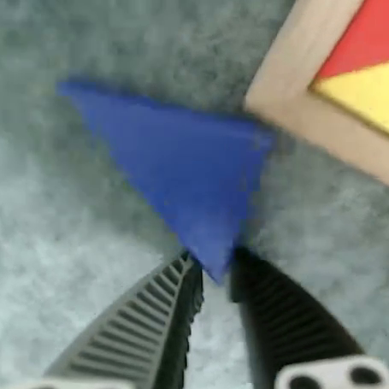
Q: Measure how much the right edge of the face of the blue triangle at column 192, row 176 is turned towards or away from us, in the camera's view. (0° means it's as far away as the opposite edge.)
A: towards us by 3 deg
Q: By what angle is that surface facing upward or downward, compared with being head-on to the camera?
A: downward by 21 deg
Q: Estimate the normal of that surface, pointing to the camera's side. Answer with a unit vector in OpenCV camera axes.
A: (-0.05, 0.39, -0.92)
